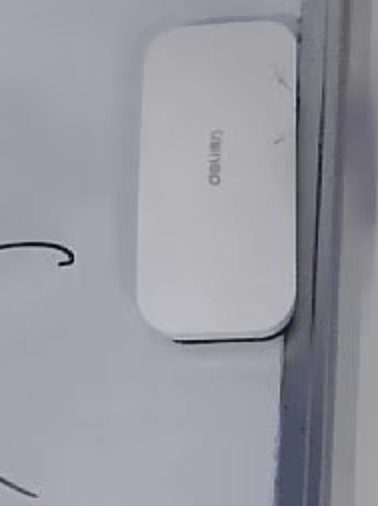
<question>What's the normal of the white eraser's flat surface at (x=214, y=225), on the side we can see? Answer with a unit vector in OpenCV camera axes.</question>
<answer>(-0.19, -0.35, -0.92)</answer>
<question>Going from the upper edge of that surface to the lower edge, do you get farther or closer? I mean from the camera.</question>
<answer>closer</answer>
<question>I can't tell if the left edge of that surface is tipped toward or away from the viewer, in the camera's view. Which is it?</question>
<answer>away</answer>
